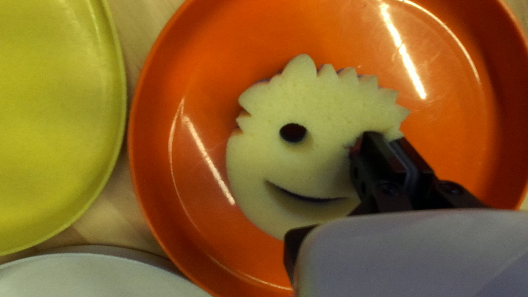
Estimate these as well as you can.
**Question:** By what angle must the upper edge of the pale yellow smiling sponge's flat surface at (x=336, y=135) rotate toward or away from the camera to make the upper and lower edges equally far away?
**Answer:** Turn it 18° away from the camera.

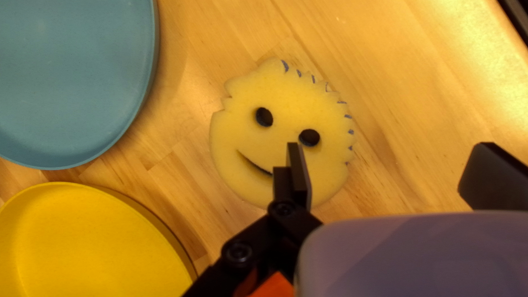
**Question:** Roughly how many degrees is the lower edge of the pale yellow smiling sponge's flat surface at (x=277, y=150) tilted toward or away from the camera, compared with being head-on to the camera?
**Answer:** 13° away.

